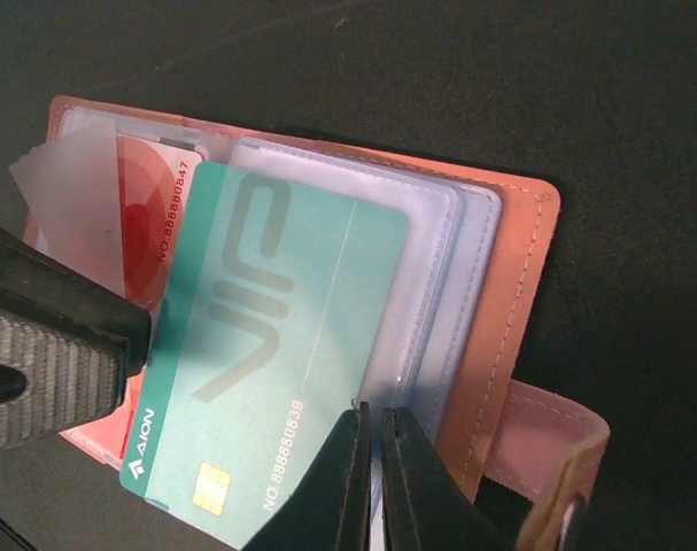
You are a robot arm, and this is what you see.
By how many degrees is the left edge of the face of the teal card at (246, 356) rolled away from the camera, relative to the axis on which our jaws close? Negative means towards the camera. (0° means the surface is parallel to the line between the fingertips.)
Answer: 16
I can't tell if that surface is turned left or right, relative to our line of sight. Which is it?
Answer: left
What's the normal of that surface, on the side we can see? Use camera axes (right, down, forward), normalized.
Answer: x=-0.32, y=0.00, z=-0.95
